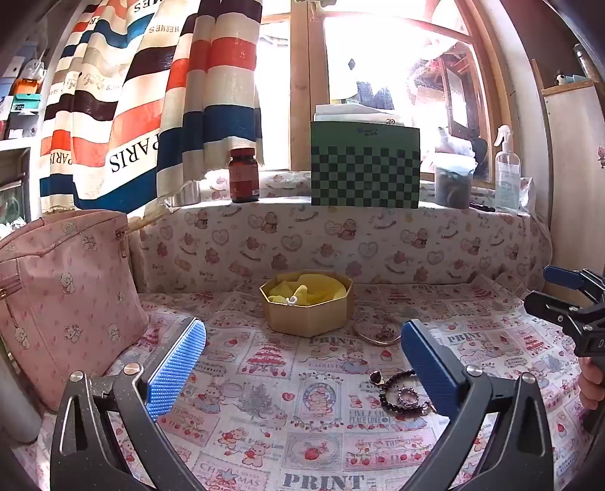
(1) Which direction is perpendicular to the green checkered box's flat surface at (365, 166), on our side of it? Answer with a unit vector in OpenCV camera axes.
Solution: x=-0.09, y=0.33, z=-0.94
